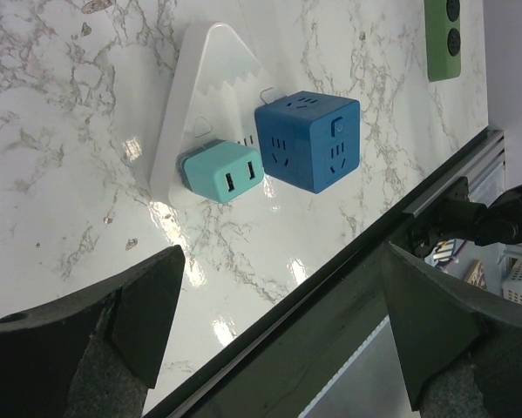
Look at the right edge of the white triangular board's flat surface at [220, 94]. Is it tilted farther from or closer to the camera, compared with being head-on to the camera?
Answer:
Farther
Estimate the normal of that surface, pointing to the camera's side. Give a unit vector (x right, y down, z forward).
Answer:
(0.64, 0.29, -0.71)
